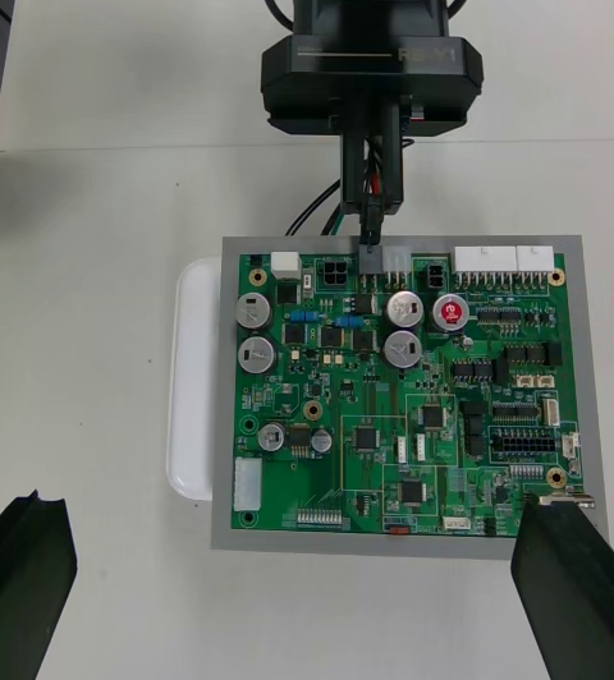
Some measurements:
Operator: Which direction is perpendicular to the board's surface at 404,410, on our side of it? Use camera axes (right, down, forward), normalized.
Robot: [-0.06, -0.03, -1.00]
